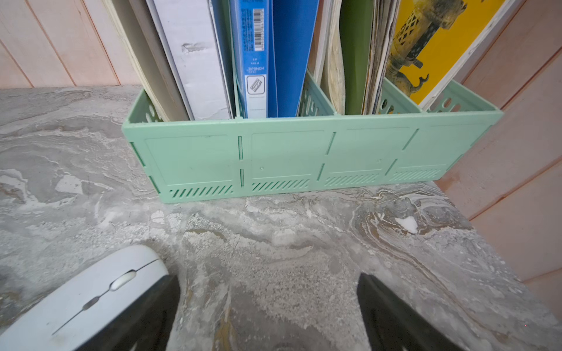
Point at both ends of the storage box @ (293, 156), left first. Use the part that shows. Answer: (127, 171) and (501, 137)
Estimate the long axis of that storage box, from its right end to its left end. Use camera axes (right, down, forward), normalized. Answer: [-0.98, 0.09, -0.16]
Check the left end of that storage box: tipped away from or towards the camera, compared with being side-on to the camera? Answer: Towards
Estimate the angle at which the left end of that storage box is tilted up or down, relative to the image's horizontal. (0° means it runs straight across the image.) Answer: 5 degrees down
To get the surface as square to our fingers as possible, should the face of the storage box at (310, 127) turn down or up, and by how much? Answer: Turn it 21 degrees up
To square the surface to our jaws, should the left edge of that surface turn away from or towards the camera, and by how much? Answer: Turn it 8 degrees away from the camera
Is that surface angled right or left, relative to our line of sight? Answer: Right
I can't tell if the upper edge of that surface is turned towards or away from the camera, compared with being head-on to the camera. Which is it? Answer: Towards
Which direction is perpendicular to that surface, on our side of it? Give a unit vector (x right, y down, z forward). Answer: [0.16, 0.74, -0.65]
